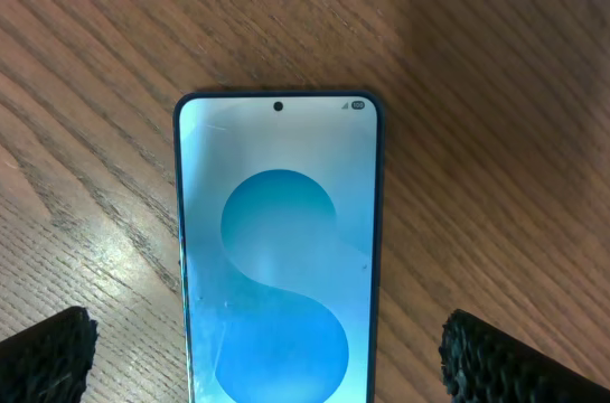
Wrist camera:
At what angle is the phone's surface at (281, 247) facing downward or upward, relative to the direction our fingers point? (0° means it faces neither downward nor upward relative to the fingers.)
up by 16 deg
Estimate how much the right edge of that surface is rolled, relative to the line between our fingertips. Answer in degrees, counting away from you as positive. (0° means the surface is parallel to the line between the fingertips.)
0
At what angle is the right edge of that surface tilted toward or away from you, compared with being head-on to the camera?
away by 2 deg
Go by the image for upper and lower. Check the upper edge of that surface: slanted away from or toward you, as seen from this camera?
toward
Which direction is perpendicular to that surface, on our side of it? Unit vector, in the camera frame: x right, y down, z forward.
x=0.10, y=0.17, z=-0.98
